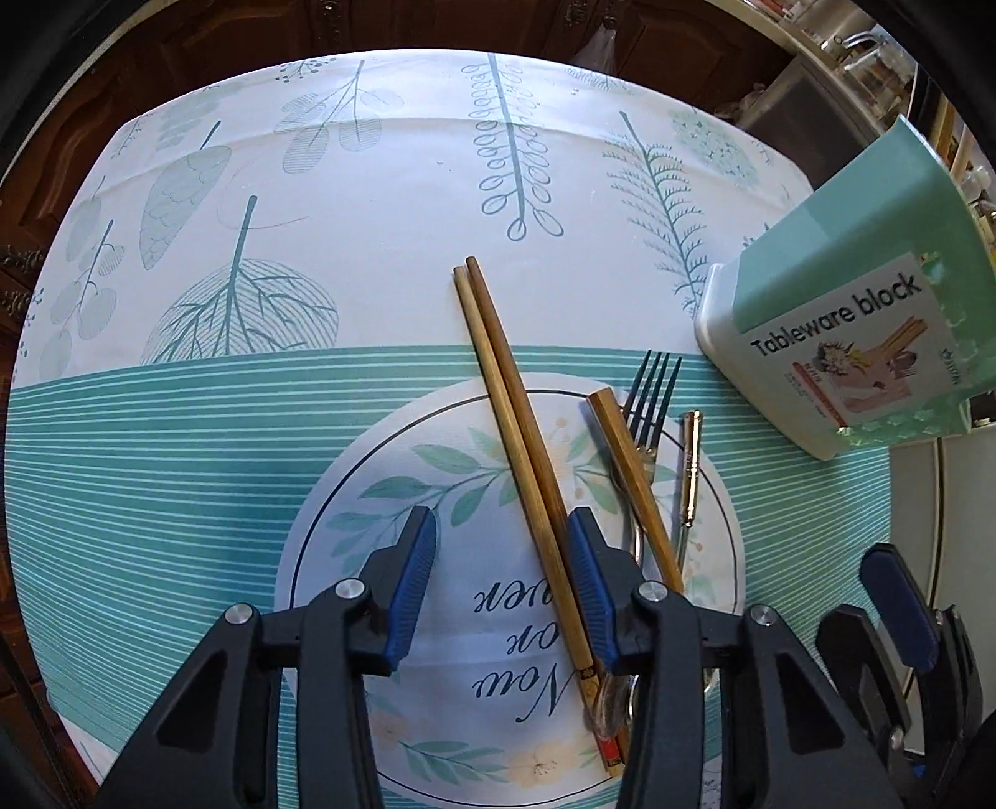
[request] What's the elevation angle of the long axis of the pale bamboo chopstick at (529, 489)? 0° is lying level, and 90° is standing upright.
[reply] 1 degree
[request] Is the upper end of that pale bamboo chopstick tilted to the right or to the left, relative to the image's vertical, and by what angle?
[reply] 18 degrees left
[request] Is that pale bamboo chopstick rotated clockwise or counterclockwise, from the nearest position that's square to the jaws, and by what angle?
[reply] 19 degrees CCW
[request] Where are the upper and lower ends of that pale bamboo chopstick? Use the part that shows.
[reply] (457, 267) and (596, 709)
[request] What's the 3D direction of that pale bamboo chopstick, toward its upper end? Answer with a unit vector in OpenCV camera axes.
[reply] [-0.30, -0.94, 0.15]
